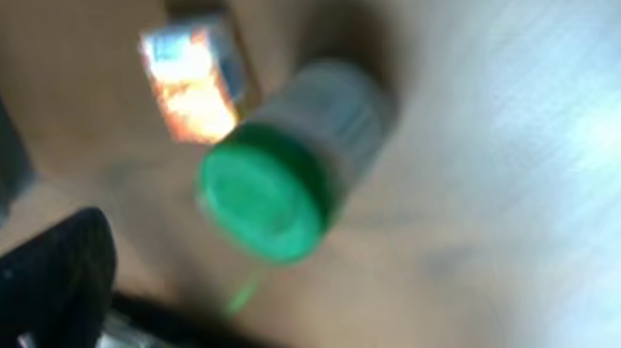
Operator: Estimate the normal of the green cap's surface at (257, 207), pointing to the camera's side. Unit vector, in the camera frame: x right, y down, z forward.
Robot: x=-0.51, y=0.57, z=-0.64
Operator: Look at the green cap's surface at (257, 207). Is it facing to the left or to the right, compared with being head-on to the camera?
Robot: Left
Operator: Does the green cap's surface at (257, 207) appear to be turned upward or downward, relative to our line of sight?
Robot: Down
